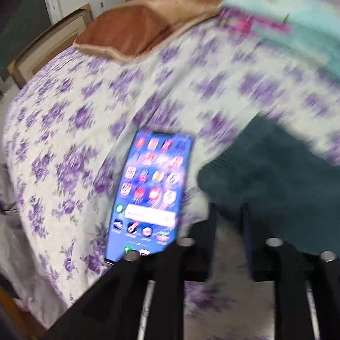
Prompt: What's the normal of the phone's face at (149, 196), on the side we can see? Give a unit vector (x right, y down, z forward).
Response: [-0.16, -0.40, -0.90]

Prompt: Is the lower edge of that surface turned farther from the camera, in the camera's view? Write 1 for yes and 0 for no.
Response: 0

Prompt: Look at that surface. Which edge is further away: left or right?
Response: Left.

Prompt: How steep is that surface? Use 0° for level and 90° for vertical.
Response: 3 degrees.

